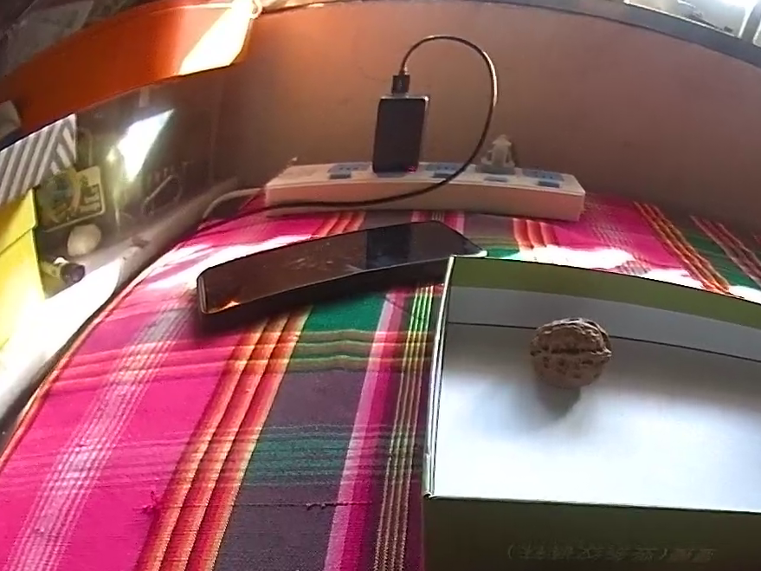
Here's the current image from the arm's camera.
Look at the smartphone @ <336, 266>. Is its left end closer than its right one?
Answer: Yes.
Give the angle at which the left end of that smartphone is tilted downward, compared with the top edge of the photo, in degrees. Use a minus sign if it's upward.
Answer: 13
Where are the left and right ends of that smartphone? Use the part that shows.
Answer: <196, 306> and <480, 243>
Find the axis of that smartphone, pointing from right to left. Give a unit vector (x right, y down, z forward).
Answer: (-0.93, 0.16, -0.32)
